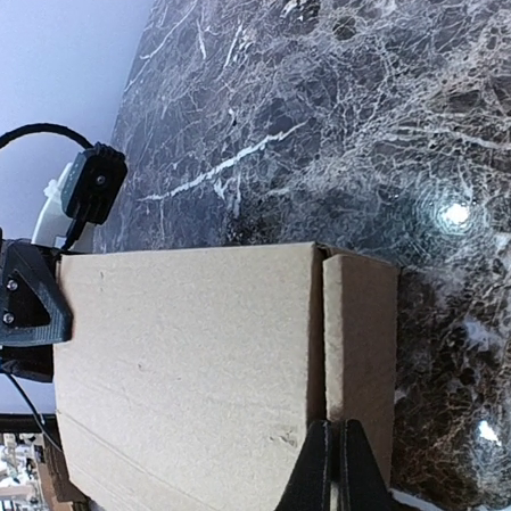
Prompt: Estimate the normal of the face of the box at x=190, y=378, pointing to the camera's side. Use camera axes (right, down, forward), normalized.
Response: (-0.66, -0.08, -0.75)

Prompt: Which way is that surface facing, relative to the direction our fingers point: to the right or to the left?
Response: Left.

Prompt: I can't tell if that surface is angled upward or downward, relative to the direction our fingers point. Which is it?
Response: Up.

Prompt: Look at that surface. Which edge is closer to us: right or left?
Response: Right.

